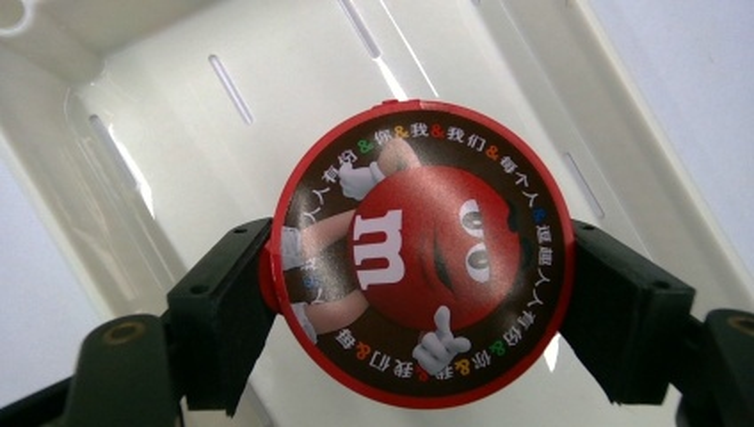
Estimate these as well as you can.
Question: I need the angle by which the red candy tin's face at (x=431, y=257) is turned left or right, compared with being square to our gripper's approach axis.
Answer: 0°

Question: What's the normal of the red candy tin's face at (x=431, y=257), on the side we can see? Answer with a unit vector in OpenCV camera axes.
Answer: x=0.01, y=-0.04, z=-1.00

